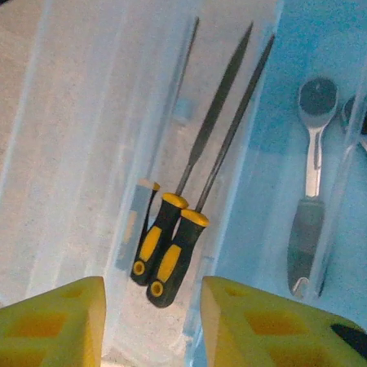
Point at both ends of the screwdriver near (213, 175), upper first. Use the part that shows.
(273, 35) and (156, 306)
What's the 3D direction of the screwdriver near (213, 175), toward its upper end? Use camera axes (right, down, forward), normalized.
[0.40, -0.92, -0.02]
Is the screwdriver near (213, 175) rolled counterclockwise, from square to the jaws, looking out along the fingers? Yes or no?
no
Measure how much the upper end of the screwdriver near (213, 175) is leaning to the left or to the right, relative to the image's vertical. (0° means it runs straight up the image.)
23 deg right
